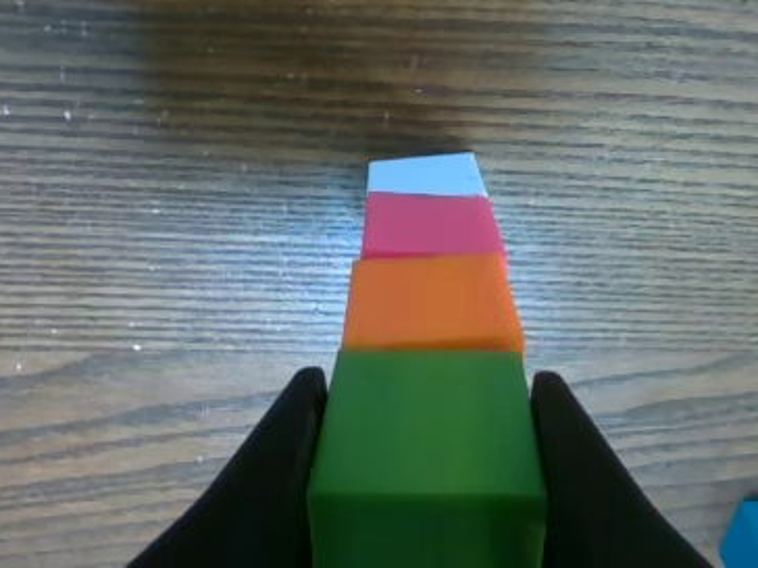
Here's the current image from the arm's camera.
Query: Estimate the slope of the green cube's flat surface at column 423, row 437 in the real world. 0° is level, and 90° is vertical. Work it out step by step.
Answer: Normal (right, down, forward): (-0.06, -0.79, -0.62)
Up: (0.00, 0.48, -0.87)
Result: 81°
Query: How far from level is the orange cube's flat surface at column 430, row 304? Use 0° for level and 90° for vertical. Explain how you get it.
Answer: Normal (right, down, forward): (-0.05, -0.80, -0.59)
Up: (0.00, 0.48, -0.87)
Result: 83°
